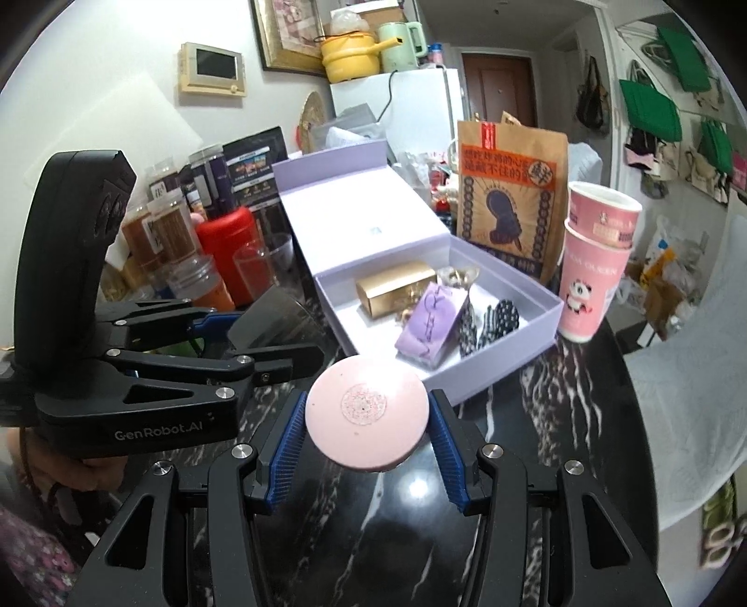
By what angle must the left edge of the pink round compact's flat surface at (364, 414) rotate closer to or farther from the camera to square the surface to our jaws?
Turn it 7° closer to the camera
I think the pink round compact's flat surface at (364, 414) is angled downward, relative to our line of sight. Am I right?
Nope
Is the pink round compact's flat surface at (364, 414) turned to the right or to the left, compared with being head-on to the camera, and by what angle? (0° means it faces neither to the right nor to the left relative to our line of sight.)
8° to the left
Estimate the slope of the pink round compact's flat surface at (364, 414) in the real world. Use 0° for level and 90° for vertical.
14°
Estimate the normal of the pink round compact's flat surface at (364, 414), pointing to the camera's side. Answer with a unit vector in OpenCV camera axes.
(-0.11, -0.65, -0.76)
